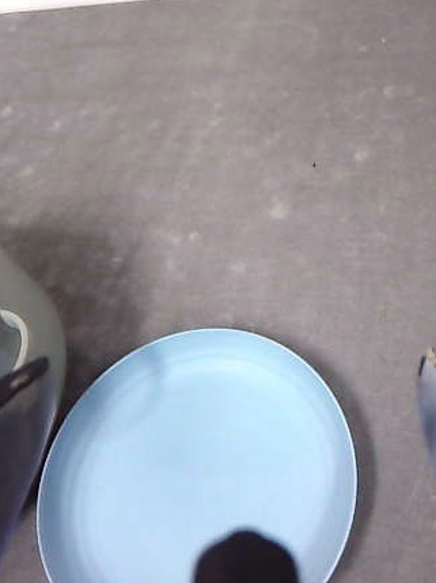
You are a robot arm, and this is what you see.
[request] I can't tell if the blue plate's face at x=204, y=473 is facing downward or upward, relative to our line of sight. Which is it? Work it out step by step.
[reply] Normal (right, down, forward): (-0.26, -0.52, -0.81)
Result: Upward
